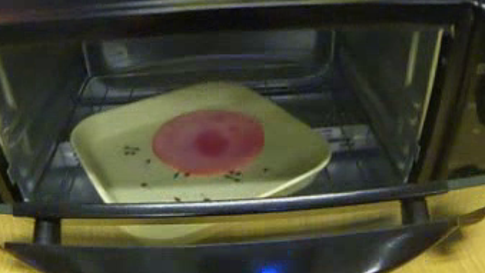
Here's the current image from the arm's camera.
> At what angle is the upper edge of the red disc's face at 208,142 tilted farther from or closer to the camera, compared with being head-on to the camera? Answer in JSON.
{"direction": "farther", "degrees": 46}
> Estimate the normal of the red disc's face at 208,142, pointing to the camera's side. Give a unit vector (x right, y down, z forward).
x=-0.01, y=-0.73, z=-0.68
